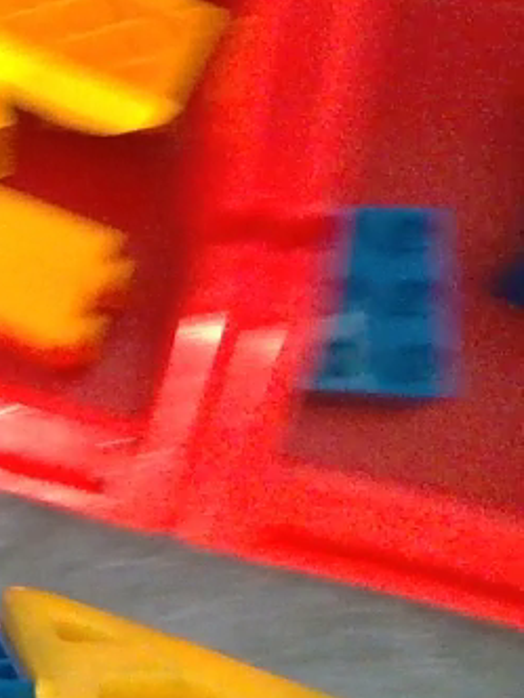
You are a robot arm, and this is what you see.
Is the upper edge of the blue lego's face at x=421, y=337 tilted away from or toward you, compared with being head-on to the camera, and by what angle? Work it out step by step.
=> Normal (right, down, forward): x=0.22, y=-0.21, z=-0.95
Result: 14° away.
